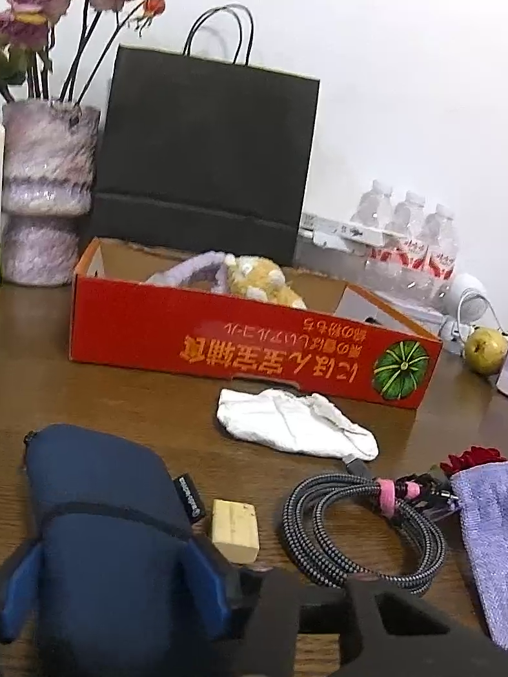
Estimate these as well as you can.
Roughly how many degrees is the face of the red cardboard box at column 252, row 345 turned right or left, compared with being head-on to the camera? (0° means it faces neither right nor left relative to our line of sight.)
Right by 13°.
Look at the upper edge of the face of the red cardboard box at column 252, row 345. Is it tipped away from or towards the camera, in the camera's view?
Towards.
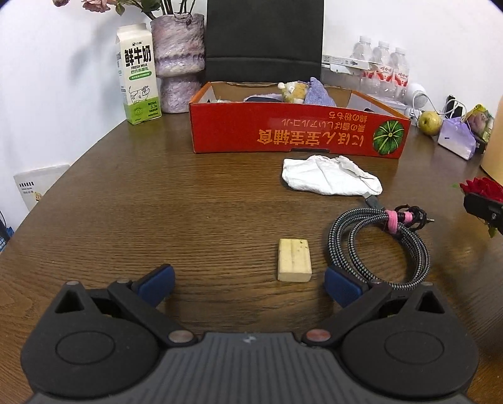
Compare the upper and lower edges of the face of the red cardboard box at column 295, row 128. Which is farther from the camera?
Lower.
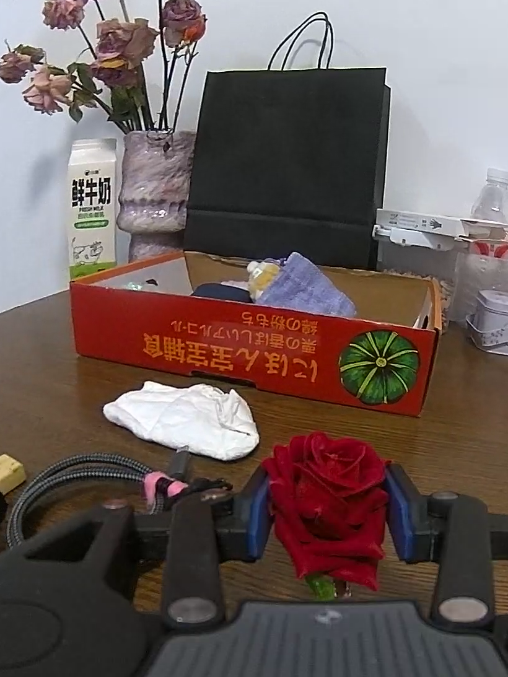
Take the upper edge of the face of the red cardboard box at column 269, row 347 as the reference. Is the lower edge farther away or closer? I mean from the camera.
Farther away.
